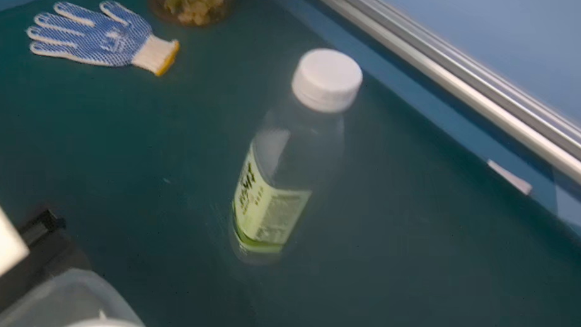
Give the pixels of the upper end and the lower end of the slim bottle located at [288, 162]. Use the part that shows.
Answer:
[340, 52] and [242, 259]
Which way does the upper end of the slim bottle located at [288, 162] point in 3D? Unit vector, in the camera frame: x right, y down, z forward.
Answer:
x=0.35, y=-0.74, z=-0.57
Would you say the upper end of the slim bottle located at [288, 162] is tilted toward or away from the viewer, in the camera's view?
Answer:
Toward.
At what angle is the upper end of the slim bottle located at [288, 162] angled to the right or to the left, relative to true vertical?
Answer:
2 degrees right.
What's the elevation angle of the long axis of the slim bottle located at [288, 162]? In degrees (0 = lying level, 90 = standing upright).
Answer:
80 degrees.
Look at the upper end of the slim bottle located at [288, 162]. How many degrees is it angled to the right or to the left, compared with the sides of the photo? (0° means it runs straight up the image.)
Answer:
25 degrees right.
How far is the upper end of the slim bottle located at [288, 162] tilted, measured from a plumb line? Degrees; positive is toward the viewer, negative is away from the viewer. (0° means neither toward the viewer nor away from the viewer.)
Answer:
-9
